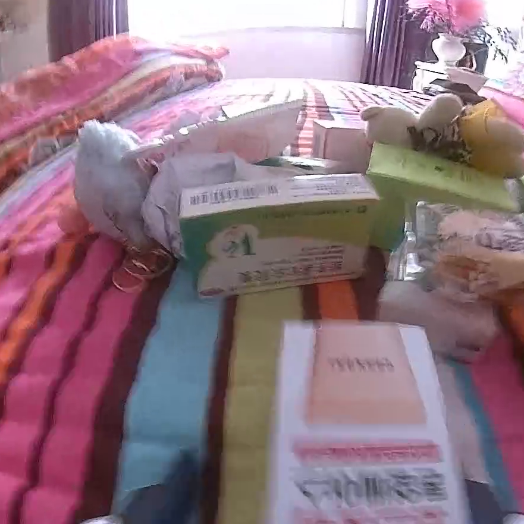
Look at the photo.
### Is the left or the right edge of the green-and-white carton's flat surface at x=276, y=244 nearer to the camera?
left

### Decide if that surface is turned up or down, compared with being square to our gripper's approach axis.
down

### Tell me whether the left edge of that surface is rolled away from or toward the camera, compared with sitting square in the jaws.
toward

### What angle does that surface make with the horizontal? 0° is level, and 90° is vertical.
86 degrees

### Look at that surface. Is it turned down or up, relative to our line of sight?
down

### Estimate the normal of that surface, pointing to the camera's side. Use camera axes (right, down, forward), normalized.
[0.16, 0.59, -0.79]

